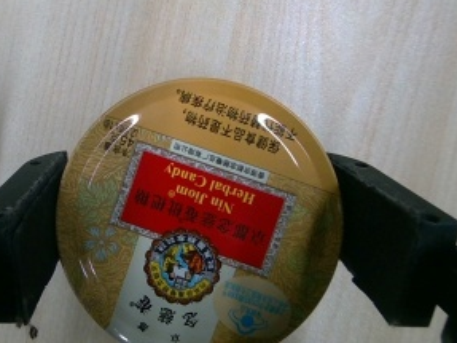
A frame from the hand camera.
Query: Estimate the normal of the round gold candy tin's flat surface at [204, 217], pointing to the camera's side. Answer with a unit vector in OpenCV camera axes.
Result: [0.15, 0.07, -0.99]
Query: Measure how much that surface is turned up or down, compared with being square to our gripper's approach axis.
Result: up by 17°
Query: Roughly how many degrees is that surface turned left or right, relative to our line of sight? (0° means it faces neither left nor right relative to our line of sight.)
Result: right by 5°
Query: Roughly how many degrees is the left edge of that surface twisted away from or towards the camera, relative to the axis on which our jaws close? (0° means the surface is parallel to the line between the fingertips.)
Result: away from the camera by 2°
